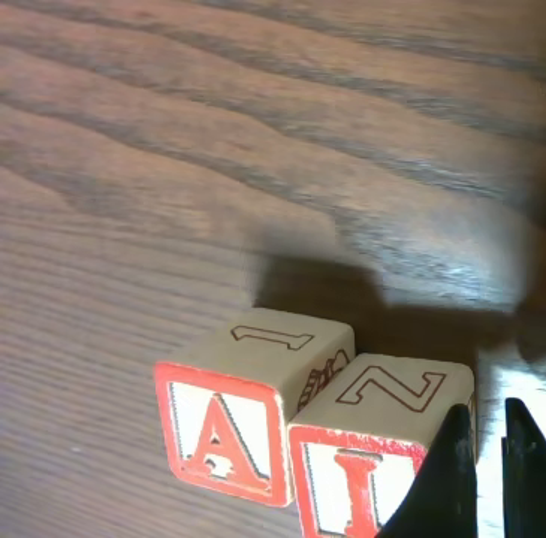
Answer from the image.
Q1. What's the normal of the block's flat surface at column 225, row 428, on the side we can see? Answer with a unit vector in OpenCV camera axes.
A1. [-0.63, 0.26, -0.73]

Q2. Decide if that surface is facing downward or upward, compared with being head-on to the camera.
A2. Down.

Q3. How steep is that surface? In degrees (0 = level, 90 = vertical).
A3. 4 degrees.

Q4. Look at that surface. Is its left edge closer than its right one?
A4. No.

